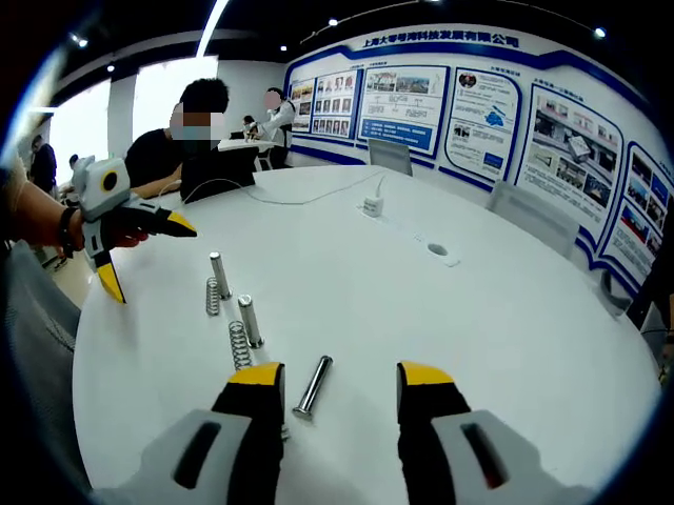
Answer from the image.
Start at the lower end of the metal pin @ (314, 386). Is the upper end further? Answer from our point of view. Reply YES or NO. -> YES
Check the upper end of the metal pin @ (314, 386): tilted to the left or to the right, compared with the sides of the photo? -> To the right.
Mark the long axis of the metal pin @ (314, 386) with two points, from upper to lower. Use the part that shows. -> (327, 356) and (300, 416)
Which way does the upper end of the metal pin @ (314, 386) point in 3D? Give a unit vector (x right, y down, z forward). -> [0.30, -0.42, 0.86]
